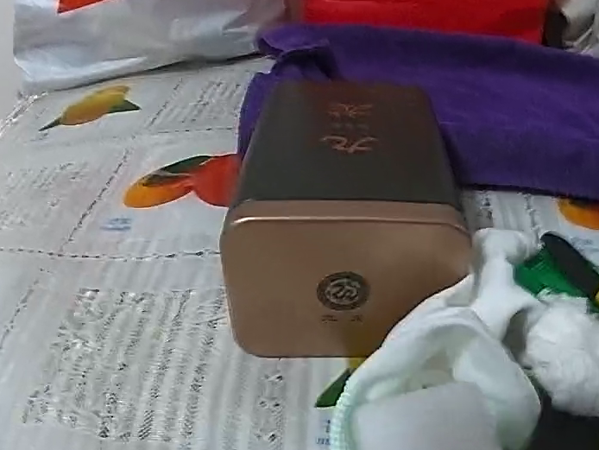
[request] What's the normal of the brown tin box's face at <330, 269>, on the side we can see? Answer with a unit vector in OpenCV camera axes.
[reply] [-0.06, 0.54, -0.84]
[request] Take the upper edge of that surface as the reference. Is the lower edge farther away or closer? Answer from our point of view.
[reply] Farther away
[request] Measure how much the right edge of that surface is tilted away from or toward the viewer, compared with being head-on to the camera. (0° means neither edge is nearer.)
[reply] 0 degrees
